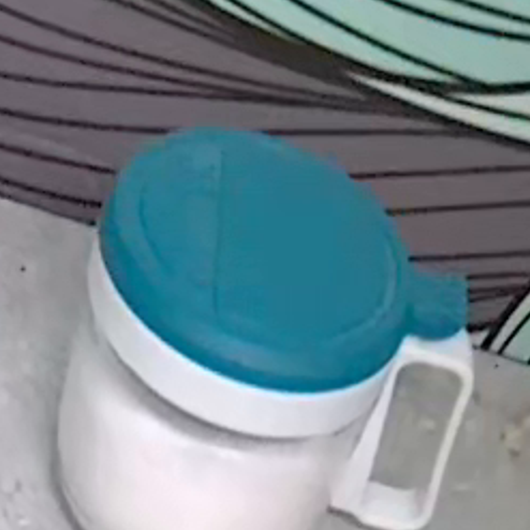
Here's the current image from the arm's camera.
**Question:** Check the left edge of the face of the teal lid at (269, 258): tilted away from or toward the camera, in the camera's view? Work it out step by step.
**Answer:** Normal (right, down, forward): x=0.27, y=-0.74, z=-0.62
Result: toward

